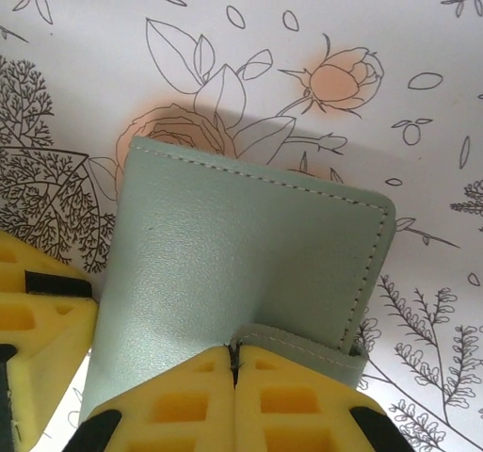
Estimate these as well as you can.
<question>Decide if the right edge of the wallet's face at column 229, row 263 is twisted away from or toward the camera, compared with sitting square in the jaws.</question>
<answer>Toward</answer>
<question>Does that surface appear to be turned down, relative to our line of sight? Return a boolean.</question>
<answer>True</answer>
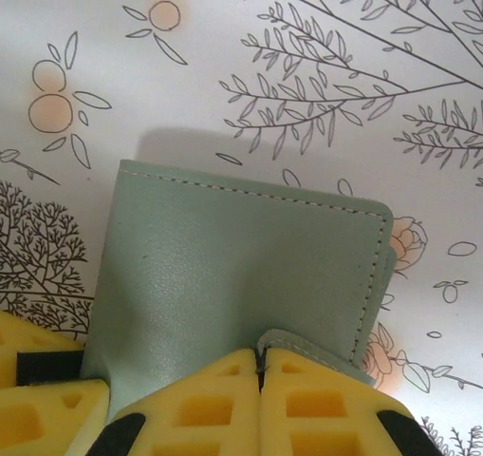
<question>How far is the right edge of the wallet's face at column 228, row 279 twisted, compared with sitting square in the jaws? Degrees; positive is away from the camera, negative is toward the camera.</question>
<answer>-5</answer>
